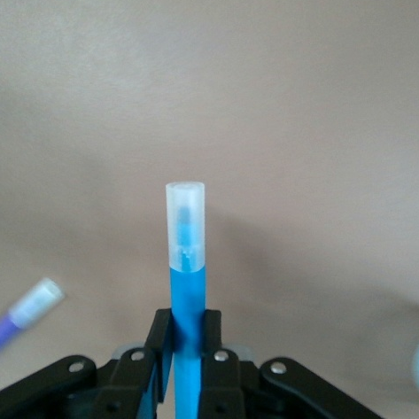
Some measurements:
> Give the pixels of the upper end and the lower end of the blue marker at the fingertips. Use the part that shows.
(186,182) and (189,418)
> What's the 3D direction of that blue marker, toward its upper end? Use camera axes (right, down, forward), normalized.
x=0.00, y=-0.99, z=-0.16
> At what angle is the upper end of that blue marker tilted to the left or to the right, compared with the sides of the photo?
To the left by 1°
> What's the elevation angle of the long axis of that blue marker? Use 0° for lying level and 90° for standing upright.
2°
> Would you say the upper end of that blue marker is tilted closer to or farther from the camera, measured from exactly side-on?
Closer to the camera
